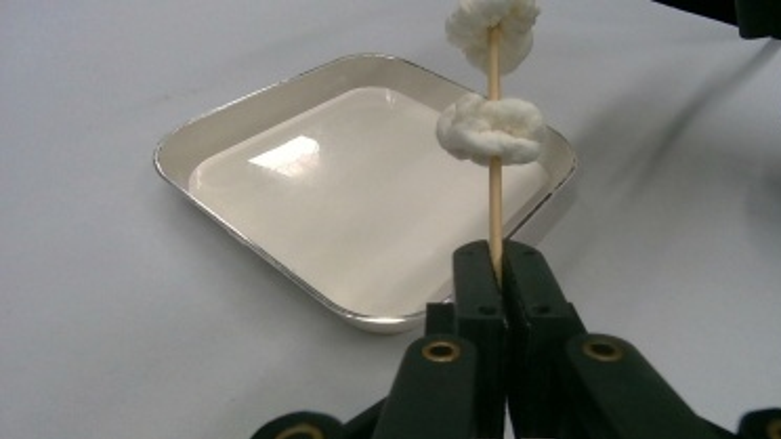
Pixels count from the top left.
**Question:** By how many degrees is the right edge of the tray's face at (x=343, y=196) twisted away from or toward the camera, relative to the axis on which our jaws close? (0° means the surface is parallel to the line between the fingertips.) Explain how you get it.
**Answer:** Normal (right, down, forward): [0.02, -0.71, -0.70]
Line between the fingertips: [0.99, 0.00, -0.12]
Result: 6 deg away

